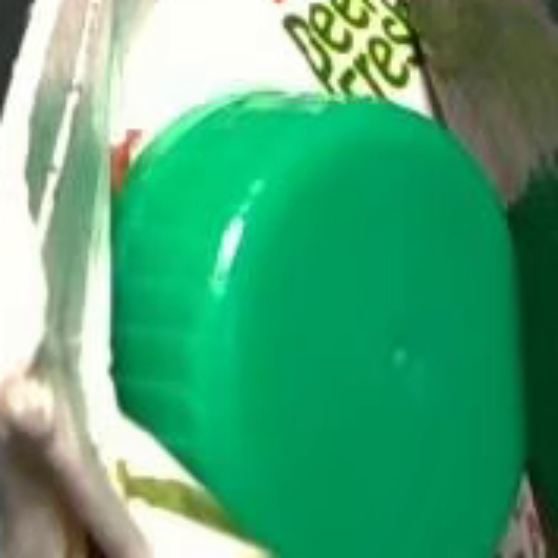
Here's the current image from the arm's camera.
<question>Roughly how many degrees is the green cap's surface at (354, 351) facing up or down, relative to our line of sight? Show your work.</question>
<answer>Normal (right, down, forward): [0.51, 0.01, -0.86]
Result: 3° down.</answer>
